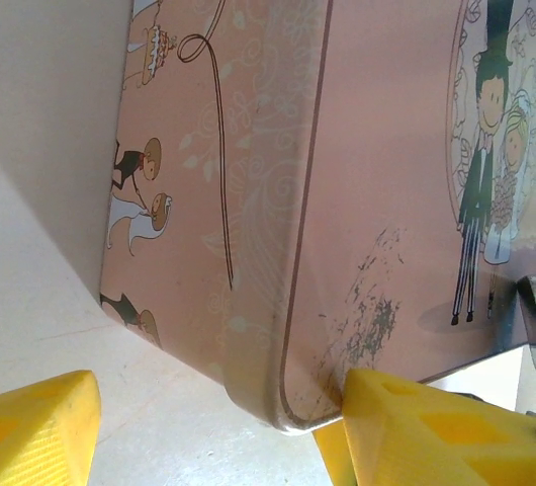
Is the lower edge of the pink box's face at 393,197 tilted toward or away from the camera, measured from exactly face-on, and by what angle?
5° away.
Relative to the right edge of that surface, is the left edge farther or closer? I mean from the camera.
Closer.
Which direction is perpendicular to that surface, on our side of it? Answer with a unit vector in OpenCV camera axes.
x=0.72, y=0.11, z=-0.68
